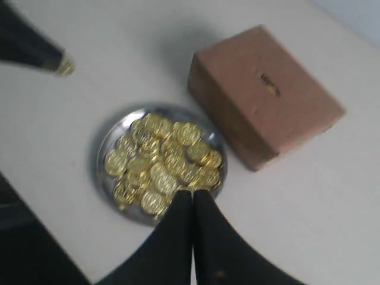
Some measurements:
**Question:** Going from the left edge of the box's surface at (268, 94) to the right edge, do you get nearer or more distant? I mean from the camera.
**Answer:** More distant

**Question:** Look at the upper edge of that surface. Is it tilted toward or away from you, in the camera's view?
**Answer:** Away

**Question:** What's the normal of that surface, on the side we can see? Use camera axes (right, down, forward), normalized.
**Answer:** (0.08, -0.42, -0.90)

